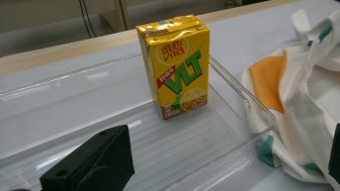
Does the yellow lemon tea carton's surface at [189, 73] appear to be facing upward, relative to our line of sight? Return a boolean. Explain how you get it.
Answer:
Normal (right, down, forward): x=0.37, y=0.62, z=-0.69
Result: False
